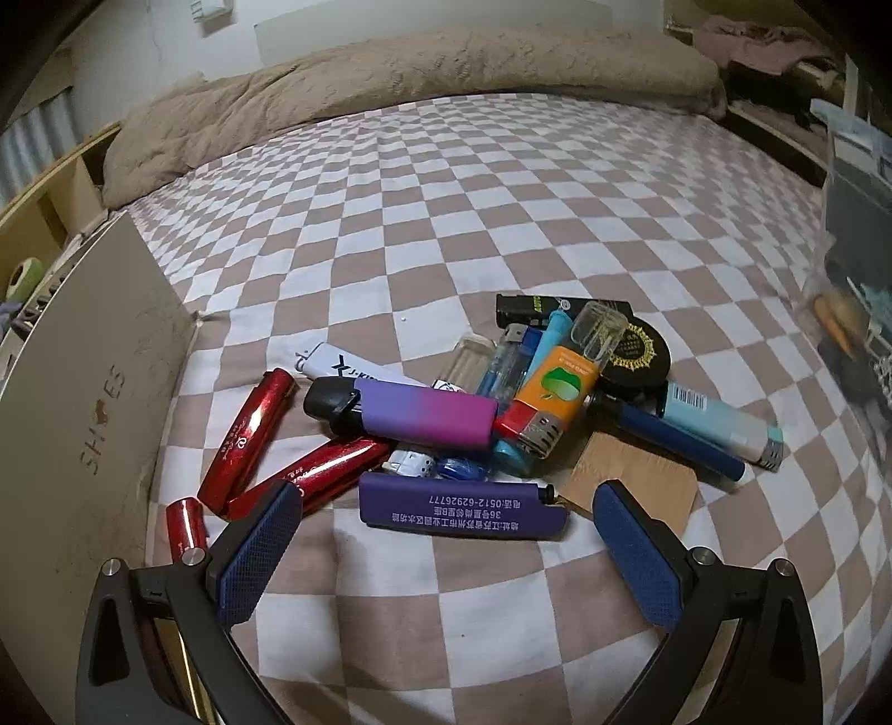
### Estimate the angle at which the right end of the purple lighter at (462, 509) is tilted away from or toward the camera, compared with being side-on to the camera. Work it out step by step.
Ends: right (568, 512); left (356, 499)
Axis, left to right (right, down, forward): [0.99, 0.02, -0.14]
Result: 5° toward

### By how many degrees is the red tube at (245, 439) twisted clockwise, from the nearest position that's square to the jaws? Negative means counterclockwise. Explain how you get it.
Ends: upper (286, 371); lower (210, 510)
Axis, lower to upper (right, down, forward): [0.34, -0.77, 0.54]
Fingers: [0.01, -0.20, 0.98]
Result: 27

